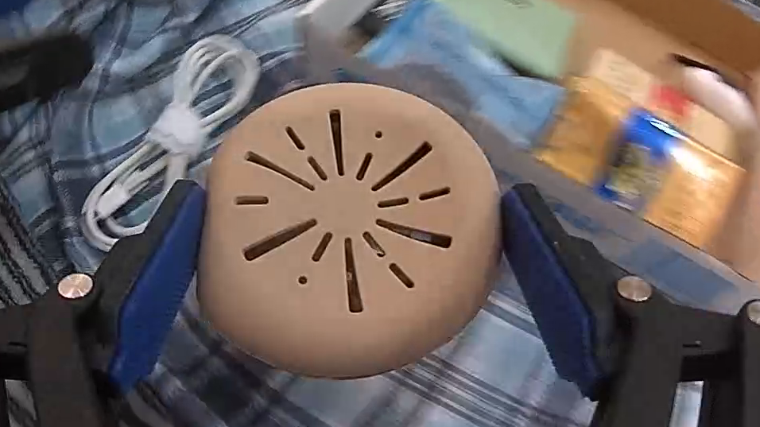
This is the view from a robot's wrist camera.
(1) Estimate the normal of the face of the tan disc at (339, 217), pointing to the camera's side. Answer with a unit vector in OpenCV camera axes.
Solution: [0.02, -0.39, -0.92]
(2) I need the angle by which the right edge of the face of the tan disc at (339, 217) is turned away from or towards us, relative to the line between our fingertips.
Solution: Towards by 2 deg
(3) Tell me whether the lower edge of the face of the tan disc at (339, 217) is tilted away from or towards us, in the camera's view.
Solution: Towards
